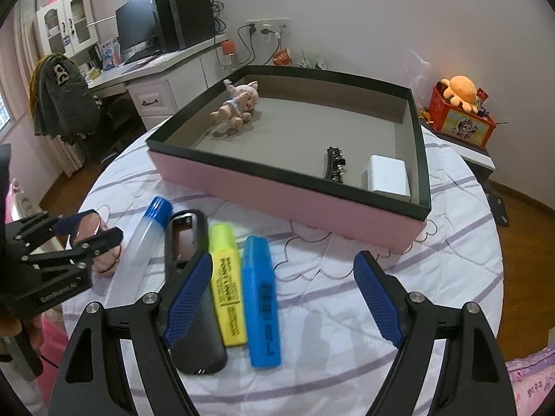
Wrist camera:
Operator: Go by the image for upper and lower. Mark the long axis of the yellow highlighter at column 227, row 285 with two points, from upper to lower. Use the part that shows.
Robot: column 223, row 224 and column 235, row 345
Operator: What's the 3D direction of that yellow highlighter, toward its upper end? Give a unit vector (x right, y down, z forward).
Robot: (-0.17, -0.81, 0.57)
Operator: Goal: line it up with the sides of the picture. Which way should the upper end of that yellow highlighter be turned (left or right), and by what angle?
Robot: turn it 5° right
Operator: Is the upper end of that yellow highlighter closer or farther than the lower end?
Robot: farther
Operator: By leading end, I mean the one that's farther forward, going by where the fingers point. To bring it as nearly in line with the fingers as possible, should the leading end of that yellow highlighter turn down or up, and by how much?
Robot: turn it 37° down
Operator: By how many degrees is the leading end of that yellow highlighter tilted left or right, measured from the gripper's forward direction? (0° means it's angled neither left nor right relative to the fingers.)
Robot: 13° left
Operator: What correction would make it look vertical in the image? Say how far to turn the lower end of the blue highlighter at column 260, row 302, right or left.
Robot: turn it 4° left
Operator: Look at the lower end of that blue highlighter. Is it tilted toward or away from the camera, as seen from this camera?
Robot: toward
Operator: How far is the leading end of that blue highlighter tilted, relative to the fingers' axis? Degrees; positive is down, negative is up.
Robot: -35
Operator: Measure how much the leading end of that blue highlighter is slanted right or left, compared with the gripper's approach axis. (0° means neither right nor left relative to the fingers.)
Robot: 7° left
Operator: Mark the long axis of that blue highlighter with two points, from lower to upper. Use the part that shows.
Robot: column 266, row 368 and column 256, row 235
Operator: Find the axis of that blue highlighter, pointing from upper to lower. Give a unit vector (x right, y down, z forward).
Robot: (0.09, 0.79, -0.61)
